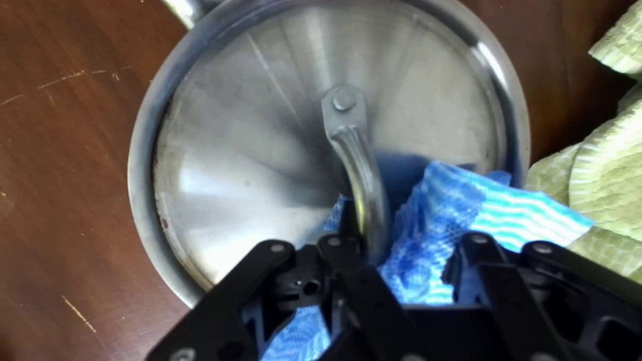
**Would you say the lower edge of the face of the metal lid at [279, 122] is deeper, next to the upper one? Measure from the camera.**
Yes.

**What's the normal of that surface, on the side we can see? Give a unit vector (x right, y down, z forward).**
[0.08, 0.29, -0.95]

